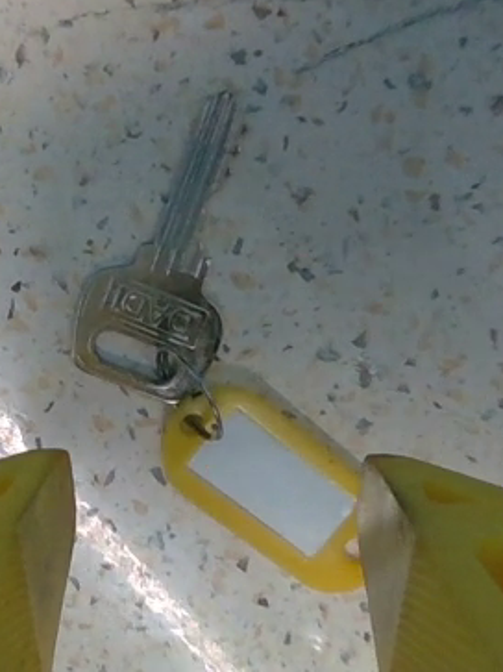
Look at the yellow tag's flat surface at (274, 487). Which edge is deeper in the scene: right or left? The right edge.
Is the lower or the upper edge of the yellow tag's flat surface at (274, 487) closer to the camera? The upper edge.
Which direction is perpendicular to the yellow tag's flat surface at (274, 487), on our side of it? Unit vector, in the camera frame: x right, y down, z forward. [0.15, 0.28, -0.95]
